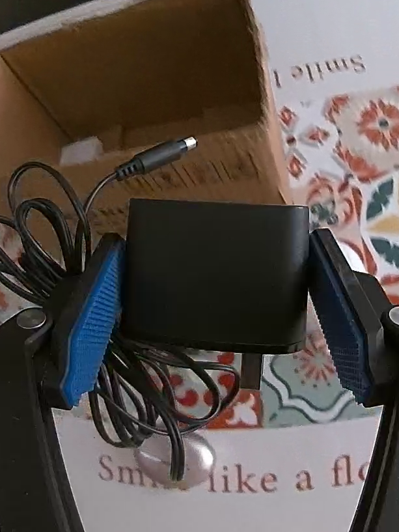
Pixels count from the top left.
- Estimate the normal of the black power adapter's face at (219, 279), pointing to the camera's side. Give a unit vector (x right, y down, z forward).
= x=-0.16, y=0.04, z=-0.99
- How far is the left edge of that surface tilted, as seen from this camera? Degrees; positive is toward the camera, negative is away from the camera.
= -7
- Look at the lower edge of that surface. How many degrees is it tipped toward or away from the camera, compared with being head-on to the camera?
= 4 deg away
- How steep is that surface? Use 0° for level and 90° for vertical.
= 20 deg
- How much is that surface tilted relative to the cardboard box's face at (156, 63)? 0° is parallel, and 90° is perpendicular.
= 68 deg
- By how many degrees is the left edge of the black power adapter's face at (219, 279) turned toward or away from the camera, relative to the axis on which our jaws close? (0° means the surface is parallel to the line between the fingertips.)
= 7 deg away
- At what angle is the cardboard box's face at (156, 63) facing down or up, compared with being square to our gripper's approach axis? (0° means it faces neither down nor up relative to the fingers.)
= 37 deg down
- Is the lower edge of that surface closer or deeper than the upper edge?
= deeper
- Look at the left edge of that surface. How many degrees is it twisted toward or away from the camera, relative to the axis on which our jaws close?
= 3 deg toward
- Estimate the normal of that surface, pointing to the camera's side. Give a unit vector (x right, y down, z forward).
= x=0.03, y=0.94, z=-0.34
